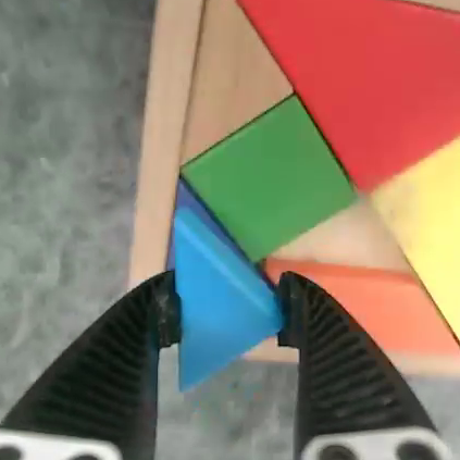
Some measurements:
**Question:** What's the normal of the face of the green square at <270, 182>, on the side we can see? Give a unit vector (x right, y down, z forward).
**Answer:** [0.07, 0.47, -0.88]

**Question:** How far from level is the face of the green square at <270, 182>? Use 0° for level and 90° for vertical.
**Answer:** 1 degree

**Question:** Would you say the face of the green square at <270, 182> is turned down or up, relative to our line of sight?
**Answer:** Down

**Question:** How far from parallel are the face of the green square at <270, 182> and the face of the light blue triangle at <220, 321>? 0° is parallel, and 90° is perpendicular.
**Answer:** 16 degrees

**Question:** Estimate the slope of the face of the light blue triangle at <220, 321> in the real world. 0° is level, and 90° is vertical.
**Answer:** 16 degrees

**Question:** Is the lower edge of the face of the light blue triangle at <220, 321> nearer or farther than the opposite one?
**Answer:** Farther

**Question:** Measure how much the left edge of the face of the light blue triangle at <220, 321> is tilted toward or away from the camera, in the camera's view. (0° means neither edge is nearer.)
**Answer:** Away by 4 degrees

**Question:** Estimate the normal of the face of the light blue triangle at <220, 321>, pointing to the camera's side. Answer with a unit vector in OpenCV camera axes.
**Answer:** [-0.06, 0.23, -0.97]

